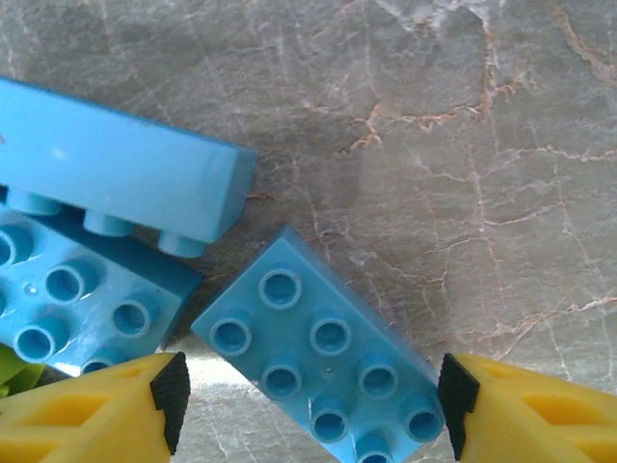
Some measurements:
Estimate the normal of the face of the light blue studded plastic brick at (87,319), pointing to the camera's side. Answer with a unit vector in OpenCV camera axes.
[0.02, 0.18, -0.98]
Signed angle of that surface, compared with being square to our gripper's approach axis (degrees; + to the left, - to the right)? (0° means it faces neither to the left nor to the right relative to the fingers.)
-2
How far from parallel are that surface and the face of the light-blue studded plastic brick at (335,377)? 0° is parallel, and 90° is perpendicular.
1°
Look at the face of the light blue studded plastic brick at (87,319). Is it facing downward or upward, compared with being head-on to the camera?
Down
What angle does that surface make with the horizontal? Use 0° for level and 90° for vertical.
1°
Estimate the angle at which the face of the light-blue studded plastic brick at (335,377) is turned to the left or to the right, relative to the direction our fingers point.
2° right
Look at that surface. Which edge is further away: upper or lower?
Lower
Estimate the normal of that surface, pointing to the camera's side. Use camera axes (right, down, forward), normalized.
[0.02, 0.19, -0.98]
